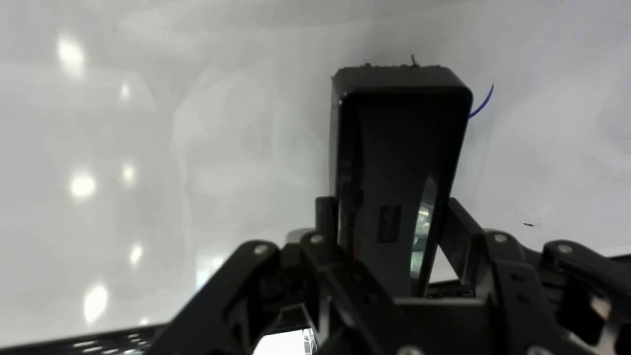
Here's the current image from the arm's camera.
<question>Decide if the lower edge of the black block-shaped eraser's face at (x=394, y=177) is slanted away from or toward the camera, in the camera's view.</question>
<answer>Away.</answer>
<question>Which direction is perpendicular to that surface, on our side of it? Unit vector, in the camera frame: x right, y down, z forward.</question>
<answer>[0.05, 0.47, -0.88]</answer>
